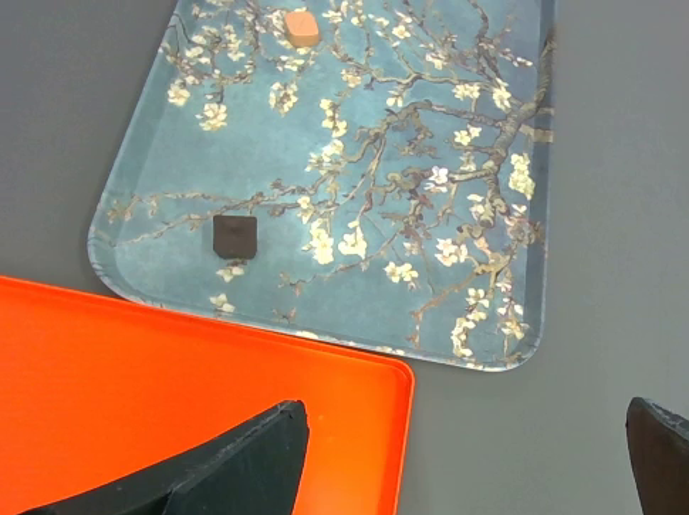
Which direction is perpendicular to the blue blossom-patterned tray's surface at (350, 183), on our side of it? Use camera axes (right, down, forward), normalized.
[0.12, -0.44, -0.89]
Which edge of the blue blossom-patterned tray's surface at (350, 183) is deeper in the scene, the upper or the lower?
the upper edge
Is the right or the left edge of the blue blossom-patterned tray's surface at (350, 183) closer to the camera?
the left edge
